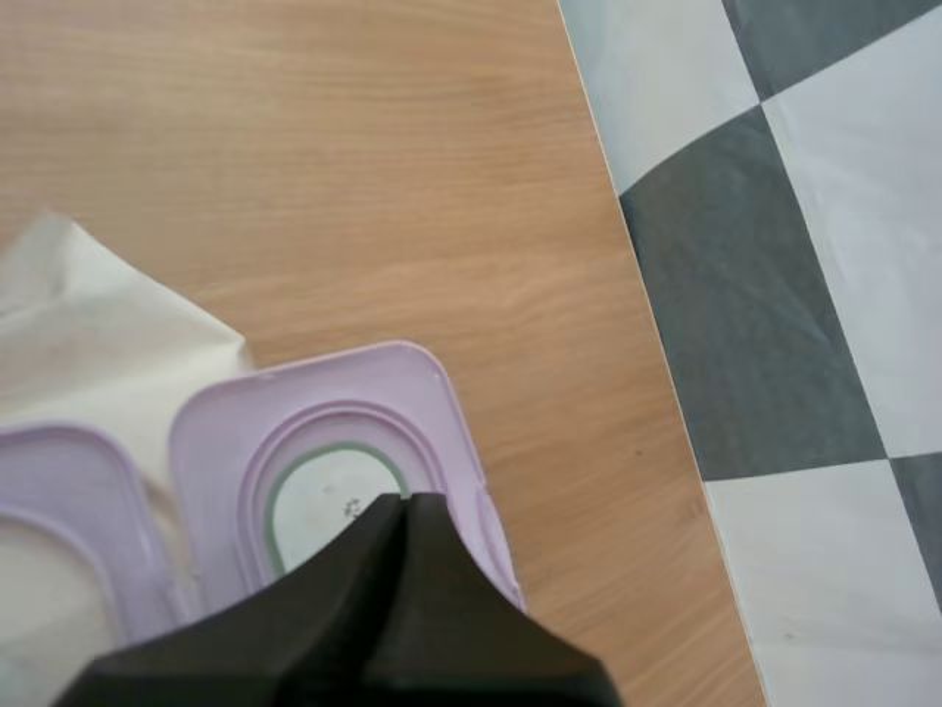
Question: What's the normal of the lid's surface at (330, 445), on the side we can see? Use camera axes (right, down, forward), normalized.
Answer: (0.45, -0.05, -0.89)

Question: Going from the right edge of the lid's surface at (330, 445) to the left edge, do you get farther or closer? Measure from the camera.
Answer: closer

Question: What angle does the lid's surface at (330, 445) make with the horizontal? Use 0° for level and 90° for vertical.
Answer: 9 degrees

